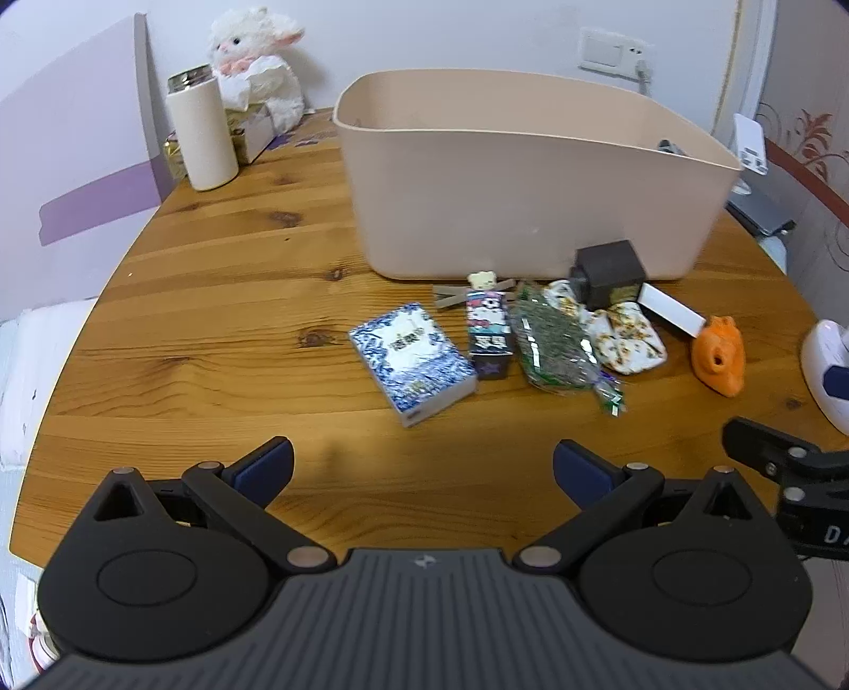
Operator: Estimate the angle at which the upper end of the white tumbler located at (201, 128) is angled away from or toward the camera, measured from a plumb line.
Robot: 1 degree toward the camera.
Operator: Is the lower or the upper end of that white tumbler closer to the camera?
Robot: The upper end.
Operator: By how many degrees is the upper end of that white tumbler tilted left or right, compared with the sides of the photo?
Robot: 14 degrees left.
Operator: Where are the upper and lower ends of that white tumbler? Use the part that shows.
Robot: (188, 70) and (217, 186)
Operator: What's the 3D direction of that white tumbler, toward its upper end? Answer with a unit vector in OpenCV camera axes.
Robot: x=0.01, y=-0.63, z=-0.77
